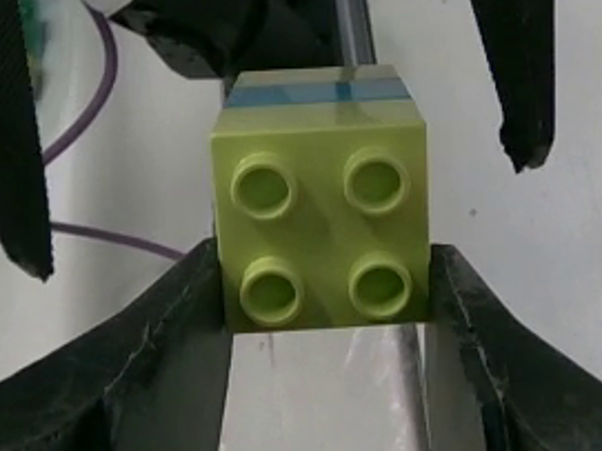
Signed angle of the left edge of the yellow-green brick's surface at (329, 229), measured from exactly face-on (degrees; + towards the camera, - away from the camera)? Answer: 4
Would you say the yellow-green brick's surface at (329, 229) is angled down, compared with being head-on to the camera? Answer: Yes
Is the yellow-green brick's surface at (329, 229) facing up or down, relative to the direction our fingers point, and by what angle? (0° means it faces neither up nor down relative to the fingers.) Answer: Up by 37 degrees
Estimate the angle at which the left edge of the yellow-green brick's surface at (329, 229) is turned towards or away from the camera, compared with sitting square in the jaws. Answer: Towards the camera by 6 degrees
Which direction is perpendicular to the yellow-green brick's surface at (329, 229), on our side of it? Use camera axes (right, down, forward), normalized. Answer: [0.03, 0.30, -0.95]
